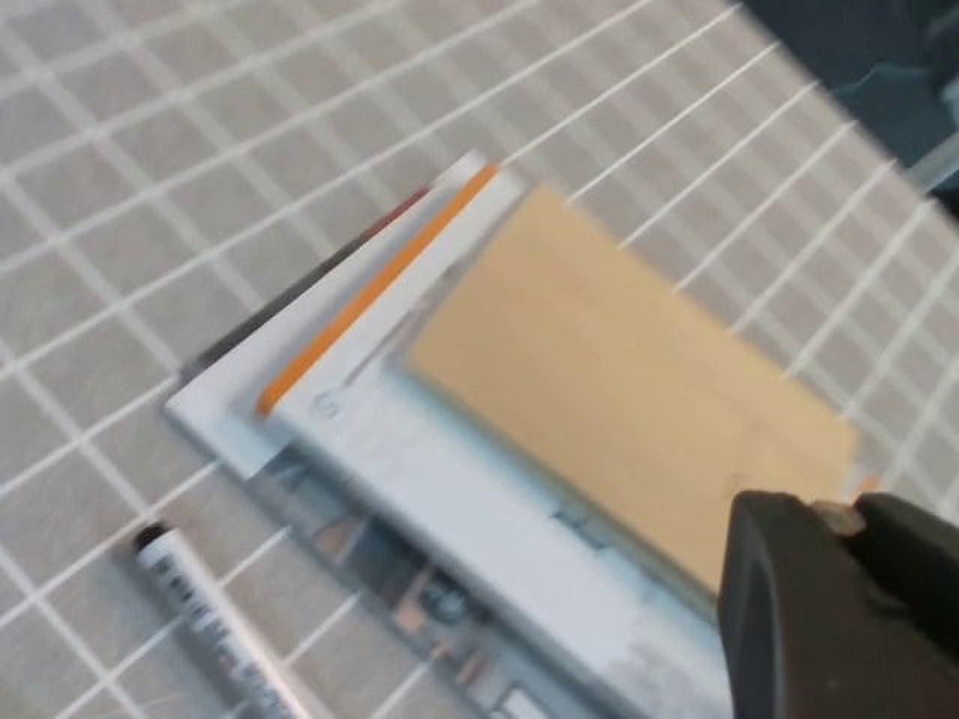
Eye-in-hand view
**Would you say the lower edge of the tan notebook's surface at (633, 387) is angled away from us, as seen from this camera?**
No.

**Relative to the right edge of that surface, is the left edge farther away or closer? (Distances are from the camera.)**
Closer.

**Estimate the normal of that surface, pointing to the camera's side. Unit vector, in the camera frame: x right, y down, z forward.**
[0.38, -0.45, -0.81]

